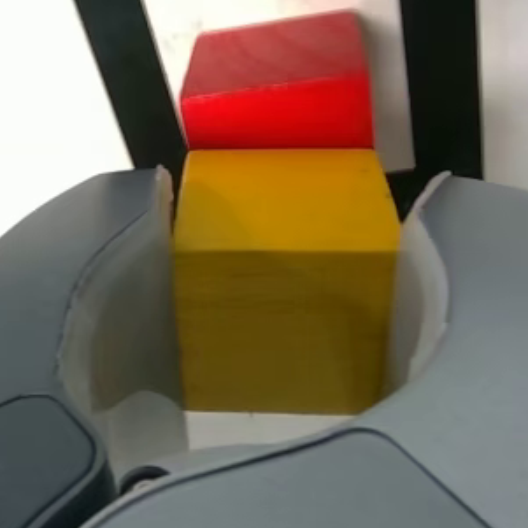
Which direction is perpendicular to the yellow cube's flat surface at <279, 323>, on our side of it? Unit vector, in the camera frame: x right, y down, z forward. x=-0.01, y=0.45, z=-0.89
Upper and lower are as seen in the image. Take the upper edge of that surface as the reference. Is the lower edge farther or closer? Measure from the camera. farther
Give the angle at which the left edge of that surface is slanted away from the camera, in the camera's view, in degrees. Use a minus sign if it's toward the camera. -1
